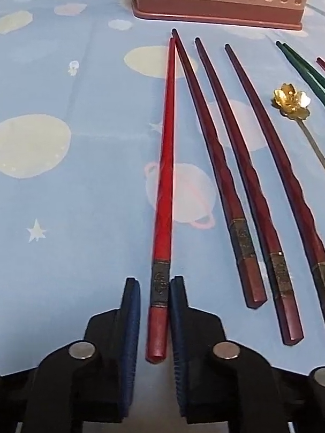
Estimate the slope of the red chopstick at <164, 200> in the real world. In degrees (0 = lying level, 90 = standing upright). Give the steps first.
Ends: lower <155, 363>; upper <172, 37>
Axis, upper to lower (right, down, forward): (-0.05, 0.83, -0.56)
Up: (0.06, -0.55, -0.83)
Result: 0°.

